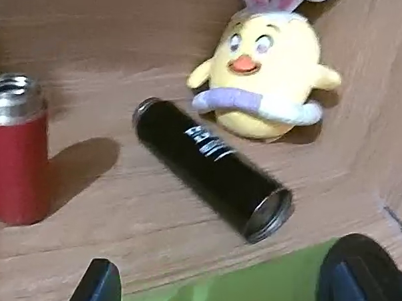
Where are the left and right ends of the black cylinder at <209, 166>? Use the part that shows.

<139, 103> and <279, 229>

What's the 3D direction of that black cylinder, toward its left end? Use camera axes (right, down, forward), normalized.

x=-0.61, y=-0.54, z=0.59

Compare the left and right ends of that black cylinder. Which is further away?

Left

